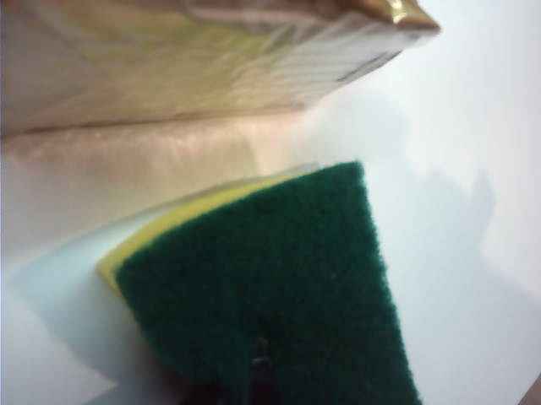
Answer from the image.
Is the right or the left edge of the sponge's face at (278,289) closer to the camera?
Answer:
Left
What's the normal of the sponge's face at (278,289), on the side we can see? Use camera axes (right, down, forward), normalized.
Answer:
(0.39, -0.08, -0.92)
